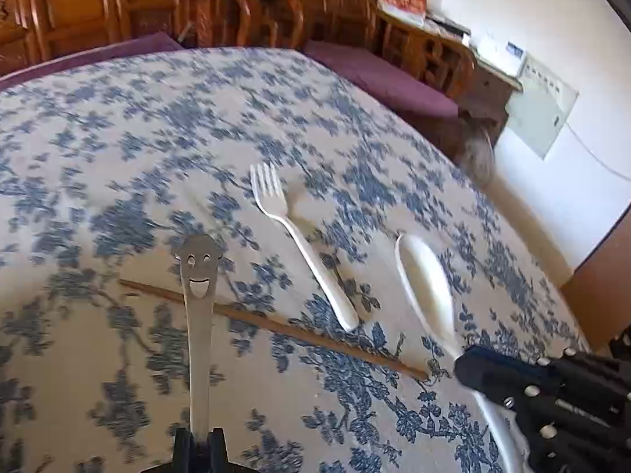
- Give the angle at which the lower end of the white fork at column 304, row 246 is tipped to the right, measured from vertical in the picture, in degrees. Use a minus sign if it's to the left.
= 34
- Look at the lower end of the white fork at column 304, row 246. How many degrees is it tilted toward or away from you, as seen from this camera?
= 38° toward me
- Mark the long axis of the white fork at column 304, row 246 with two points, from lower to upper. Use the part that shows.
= column 355, row 329 and column 248, row 168
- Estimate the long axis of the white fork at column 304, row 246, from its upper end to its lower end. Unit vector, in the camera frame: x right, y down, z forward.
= [0.46, 0.67, -0.59]
